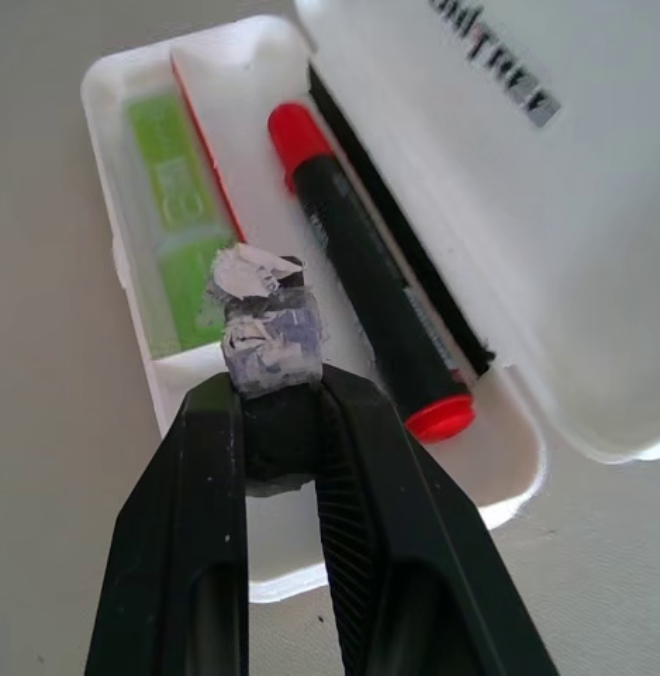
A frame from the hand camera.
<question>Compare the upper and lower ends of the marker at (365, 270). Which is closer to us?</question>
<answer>lower</answer>
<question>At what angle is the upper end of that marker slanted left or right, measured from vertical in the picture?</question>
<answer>26 degrees left</answer>
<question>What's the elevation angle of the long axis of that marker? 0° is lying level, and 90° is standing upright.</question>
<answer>0 degrees</answer>
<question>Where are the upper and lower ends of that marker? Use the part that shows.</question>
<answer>(283, 103) and (447, 438)</answer>
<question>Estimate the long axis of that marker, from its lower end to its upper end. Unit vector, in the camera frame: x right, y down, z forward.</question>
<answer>[-0.34, -0.83, 0.43]</answer>
